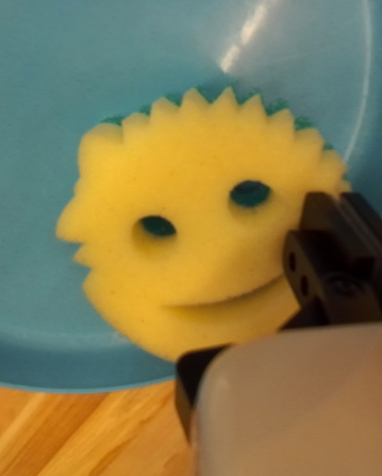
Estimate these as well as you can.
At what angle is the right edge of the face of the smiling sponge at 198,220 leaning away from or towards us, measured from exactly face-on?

5 degrees away

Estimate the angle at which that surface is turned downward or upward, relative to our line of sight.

21 degrees down

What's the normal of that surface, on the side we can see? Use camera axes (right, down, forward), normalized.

(0.06, 0.40, -0.92)

